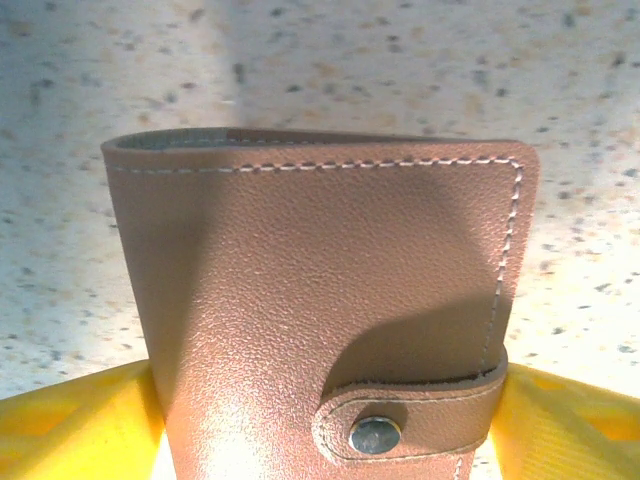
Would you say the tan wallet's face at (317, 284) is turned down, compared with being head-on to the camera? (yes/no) Yes.
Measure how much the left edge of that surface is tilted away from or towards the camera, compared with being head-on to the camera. Towards by 4 deg.
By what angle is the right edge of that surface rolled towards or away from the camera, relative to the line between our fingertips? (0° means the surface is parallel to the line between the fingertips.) Away by 5 deg.
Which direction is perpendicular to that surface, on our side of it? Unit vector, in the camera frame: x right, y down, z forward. [0.06, 0.38, -0.92]
